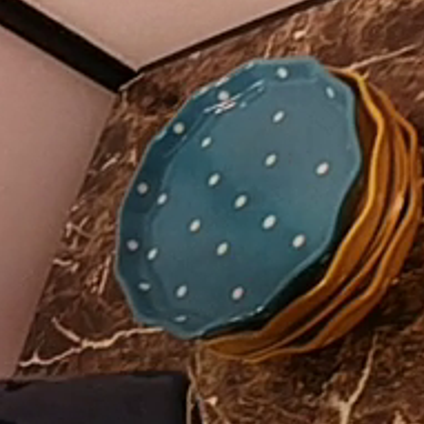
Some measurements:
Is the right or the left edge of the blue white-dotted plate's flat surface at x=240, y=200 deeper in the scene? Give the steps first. Normal (right, down, forward): (-0.66, -0.41, -0.63)
Result: the left edge
